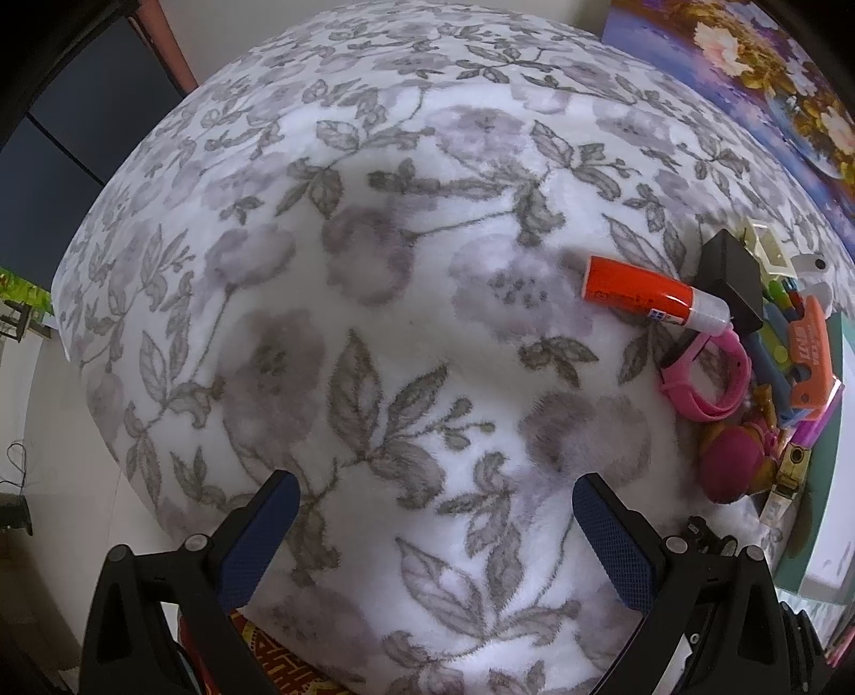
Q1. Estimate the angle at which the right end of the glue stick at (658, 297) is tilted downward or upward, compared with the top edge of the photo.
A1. 18° downward

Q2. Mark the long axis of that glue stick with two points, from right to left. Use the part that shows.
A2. (729, 324) and (584, 276)

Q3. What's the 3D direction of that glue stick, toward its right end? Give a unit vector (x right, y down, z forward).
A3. (0.91, 0.23, -0.35)

